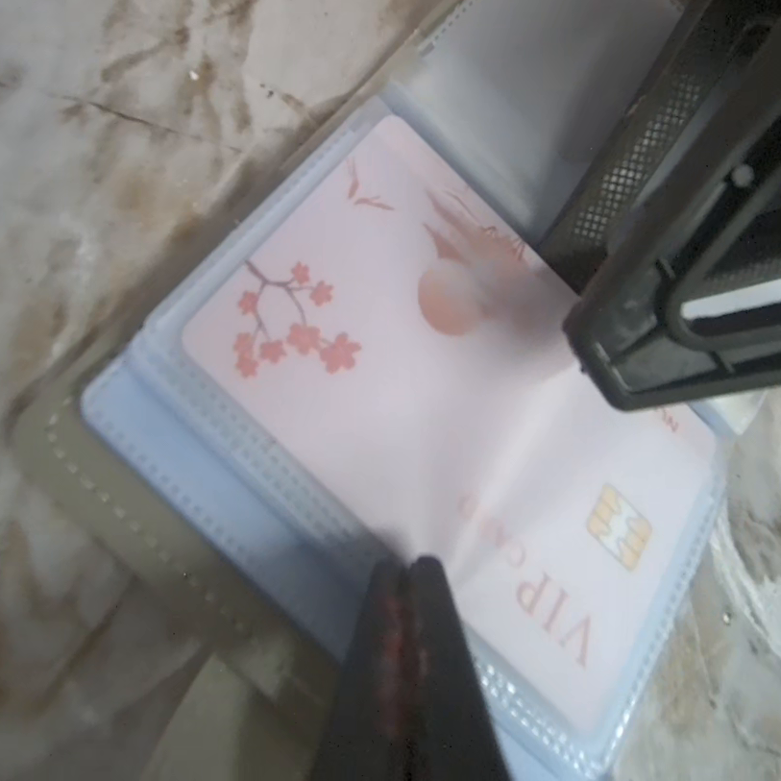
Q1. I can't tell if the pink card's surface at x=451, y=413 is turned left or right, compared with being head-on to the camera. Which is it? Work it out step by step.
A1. Normal (right, down, forward): x=0.29, y=-0.14, z=-0.95
Result: Right.

